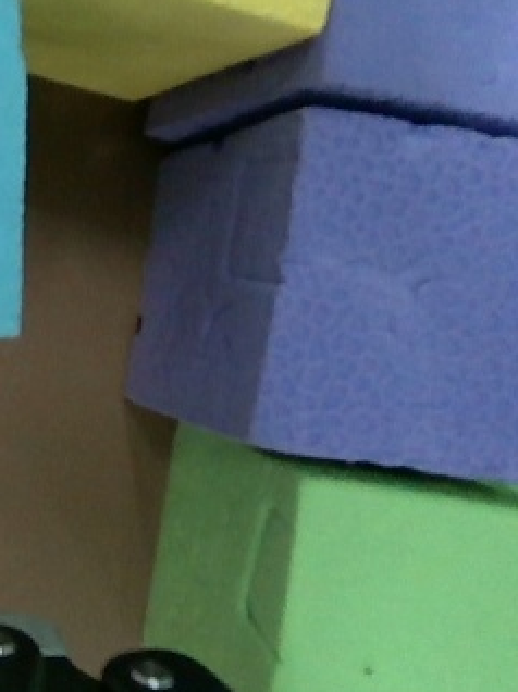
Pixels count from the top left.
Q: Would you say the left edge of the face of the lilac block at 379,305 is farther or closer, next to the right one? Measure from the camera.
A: closer
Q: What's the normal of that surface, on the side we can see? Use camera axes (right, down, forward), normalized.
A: x=0.48, y=0.09, z=-0.87
